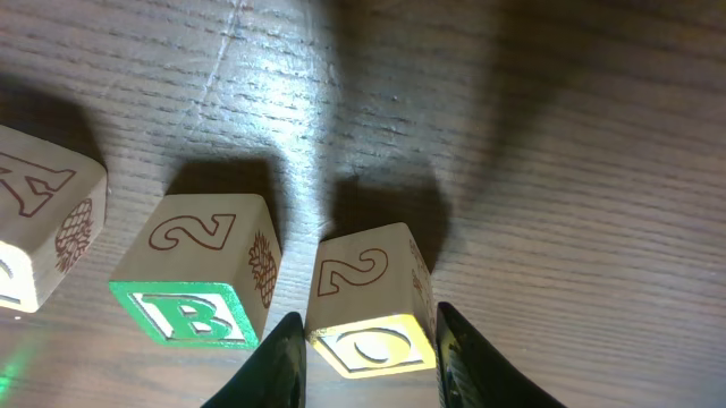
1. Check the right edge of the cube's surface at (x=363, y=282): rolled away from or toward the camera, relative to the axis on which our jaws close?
Toward the camera
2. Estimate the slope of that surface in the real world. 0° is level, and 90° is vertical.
87°
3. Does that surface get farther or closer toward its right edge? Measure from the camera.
Closer
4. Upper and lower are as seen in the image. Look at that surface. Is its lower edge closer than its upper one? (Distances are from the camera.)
Yes
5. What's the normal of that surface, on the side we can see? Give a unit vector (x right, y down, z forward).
(-0.28, -0.75, -0.60)
